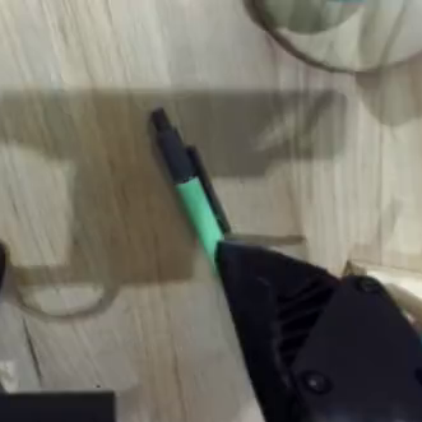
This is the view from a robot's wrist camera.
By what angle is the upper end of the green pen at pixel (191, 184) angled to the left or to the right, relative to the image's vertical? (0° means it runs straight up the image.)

Left by 26°.

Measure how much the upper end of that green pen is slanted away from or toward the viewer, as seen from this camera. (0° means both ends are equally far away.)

Toward by 14°.

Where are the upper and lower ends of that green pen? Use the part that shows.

(156, 110) and (227, 258)

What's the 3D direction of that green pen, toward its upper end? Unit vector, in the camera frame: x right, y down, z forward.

x=-0.40, y=-0.86, z=-0.30

